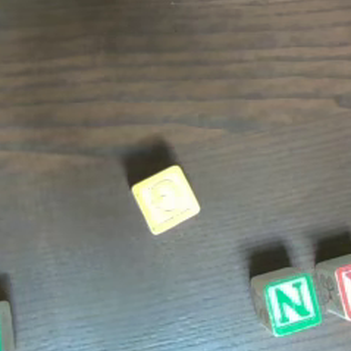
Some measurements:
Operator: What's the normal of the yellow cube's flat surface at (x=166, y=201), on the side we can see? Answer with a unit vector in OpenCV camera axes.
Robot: [0.11, -0.06, -0.99]
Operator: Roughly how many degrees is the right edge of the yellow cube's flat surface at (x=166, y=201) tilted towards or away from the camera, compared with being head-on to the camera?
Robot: 5 deg away from the camera
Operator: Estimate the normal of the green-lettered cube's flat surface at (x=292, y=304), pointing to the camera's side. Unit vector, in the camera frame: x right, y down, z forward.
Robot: [0.10, -0.07, -0.99]
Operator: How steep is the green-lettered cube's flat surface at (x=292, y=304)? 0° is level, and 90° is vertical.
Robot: 1 deg
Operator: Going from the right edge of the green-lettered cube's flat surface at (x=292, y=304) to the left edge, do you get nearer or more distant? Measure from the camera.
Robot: nearer
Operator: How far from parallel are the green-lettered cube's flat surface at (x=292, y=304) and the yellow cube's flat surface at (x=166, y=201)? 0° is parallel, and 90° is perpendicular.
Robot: 1 deg
